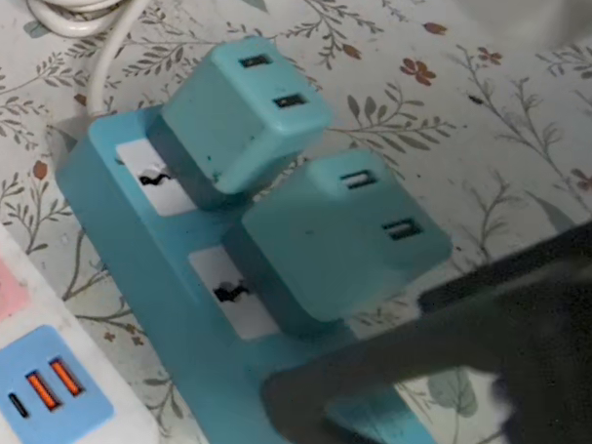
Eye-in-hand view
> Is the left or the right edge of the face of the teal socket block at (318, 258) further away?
The left edge
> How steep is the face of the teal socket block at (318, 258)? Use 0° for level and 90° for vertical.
79°
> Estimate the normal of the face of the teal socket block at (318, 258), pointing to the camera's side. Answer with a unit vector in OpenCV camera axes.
(-0.53, 0.11, -0.84)
